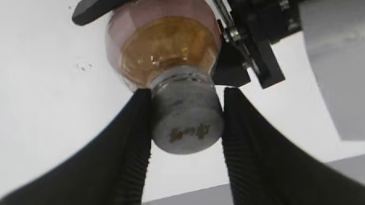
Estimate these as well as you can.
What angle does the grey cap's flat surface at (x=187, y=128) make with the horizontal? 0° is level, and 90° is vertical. 9 deg.
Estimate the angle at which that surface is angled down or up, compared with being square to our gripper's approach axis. 4 deg down.
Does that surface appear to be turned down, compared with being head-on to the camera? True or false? True.
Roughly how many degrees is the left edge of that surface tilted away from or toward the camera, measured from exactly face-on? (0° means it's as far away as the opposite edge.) 5 deg toward.
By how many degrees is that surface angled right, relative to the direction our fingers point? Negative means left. 3
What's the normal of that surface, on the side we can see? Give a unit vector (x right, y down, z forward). [0.05, 0.62, -0.79]
